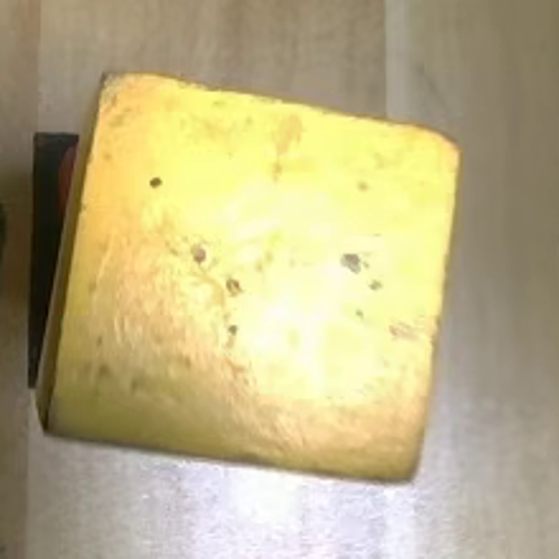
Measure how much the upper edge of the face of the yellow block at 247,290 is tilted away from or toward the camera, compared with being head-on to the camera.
0 degrees.

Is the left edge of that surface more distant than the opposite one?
No.

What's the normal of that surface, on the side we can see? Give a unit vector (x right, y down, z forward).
[0.23, -0.01, -0.97]

